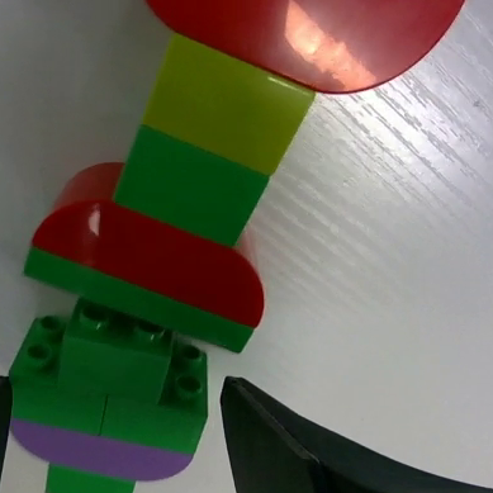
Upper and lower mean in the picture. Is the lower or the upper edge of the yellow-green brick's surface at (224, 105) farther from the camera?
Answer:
Lower.
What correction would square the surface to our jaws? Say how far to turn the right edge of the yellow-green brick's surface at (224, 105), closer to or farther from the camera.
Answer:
Turn it farther from the camera by 8°.
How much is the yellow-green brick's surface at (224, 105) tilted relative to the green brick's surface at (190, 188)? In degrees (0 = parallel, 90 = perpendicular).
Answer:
0°.
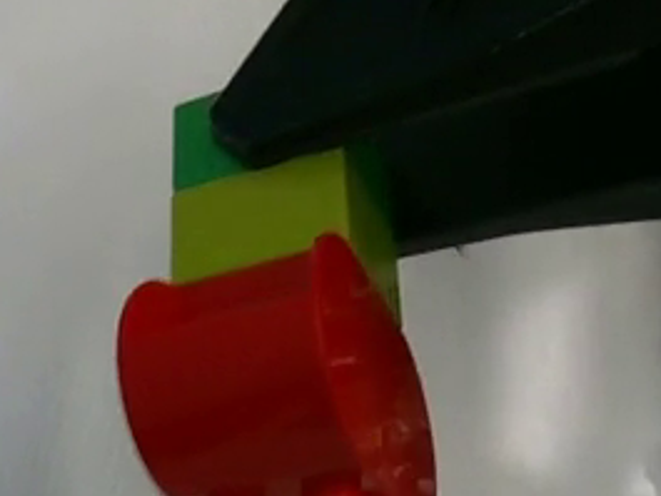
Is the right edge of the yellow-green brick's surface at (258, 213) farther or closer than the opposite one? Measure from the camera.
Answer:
Closer.
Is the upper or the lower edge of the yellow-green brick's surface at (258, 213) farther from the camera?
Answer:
Upper.
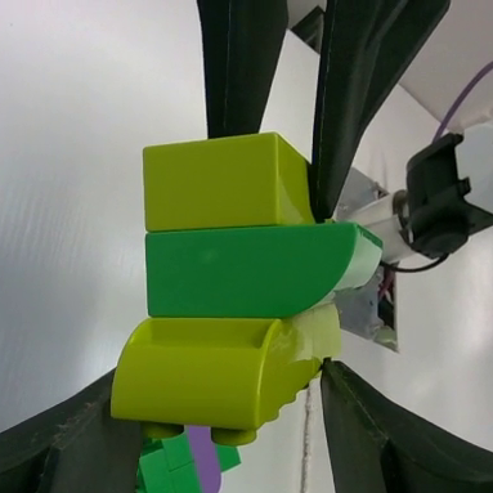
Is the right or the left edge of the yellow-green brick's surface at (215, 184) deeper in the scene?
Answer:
Left.
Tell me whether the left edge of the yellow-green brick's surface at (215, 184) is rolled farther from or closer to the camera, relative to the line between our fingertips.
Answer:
Farther.
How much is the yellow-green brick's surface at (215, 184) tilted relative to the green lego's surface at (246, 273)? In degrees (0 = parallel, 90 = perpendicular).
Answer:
1°.
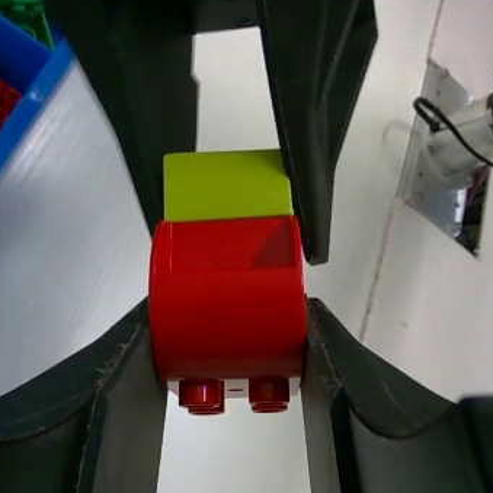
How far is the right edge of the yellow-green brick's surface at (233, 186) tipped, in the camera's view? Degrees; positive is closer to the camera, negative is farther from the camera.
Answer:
-1
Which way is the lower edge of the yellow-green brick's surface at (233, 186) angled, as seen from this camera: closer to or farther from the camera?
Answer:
Closer.
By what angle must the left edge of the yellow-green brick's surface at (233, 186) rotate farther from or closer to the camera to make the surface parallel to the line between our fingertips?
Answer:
Turn it farther from the camera by 3°.
